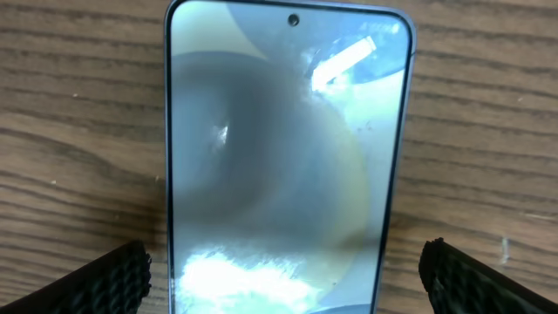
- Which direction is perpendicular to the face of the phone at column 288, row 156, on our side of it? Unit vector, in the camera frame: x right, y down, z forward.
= (0.06, 0.20, -0.98)
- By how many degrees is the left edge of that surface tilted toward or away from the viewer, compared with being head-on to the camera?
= 5° toward
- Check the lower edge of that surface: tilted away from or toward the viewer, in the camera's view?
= away
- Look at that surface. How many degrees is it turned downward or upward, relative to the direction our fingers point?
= 14° up
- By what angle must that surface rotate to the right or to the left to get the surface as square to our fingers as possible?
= turn it 4° left
